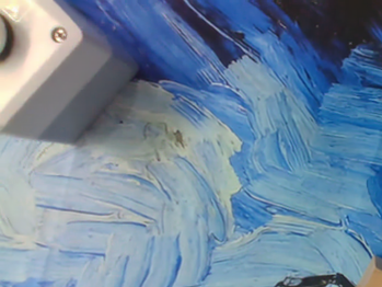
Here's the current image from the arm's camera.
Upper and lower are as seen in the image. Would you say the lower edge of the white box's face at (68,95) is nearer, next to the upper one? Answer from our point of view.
No
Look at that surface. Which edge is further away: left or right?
Right
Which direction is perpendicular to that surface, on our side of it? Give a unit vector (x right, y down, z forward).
x=0.70, y=0.65, z=-0.30
